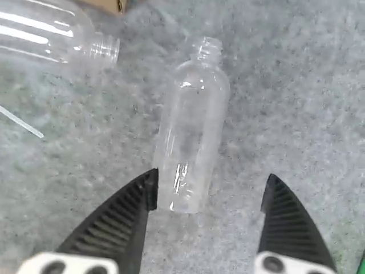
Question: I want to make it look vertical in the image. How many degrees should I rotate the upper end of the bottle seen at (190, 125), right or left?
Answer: turn it left by 10°

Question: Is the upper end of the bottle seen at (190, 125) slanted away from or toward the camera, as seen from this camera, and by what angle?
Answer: toward the camera by 8°

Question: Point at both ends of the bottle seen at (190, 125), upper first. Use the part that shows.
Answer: (206, 36) and (176, 211)

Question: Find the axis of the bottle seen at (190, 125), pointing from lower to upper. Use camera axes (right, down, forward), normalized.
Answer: (0.16, -0.97, -0.18)

